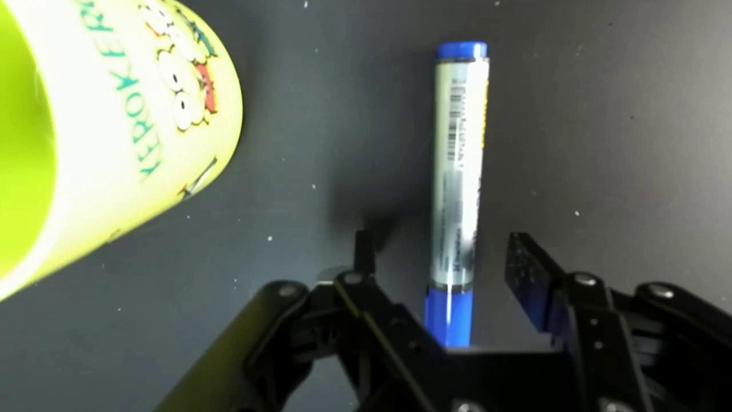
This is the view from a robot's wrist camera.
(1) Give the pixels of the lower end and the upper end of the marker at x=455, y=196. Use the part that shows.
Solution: x=447, y=346 and x=463, y=42
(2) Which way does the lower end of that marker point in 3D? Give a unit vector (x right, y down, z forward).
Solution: (0.01, 0.96, 0.28)
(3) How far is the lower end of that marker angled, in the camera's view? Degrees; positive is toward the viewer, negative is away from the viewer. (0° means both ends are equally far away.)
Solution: -17
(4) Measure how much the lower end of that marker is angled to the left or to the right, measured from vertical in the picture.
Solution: 3 deg left
